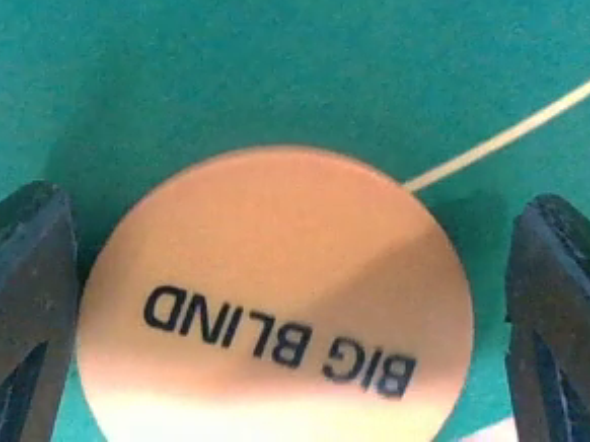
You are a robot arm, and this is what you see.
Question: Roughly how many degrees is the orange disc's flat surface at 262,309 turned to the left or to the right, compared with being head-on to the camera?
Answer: 3 degrees right.

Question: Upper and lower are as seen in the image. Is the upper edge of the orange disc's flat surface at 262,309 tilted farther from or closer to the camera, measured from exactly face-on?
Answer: Closer.

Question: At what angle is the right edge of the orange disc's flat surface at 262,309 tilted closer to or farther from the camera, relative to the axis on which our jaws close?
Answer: 6 degrees farther.

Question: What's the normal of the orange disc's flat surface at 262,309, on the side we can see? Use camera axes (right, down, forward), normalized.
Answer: [0.09, 0.37, -0.92]

